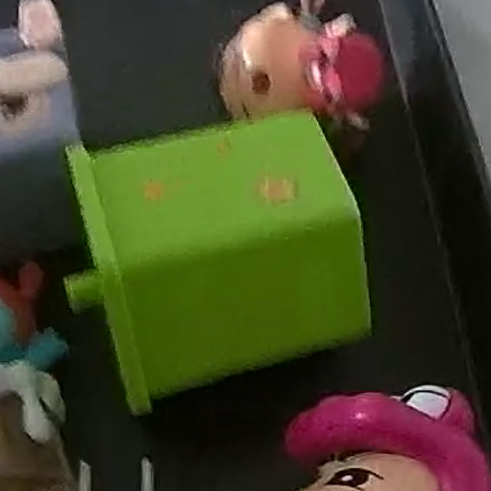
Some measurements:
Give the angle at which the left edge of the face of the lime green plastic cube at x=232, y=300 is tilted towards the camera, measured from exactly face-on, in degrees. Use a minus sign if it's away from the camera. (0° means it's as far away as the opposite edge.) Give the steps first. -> Normal (right, down, forward): (0.30, 0.37, -0.88)
Result: 19
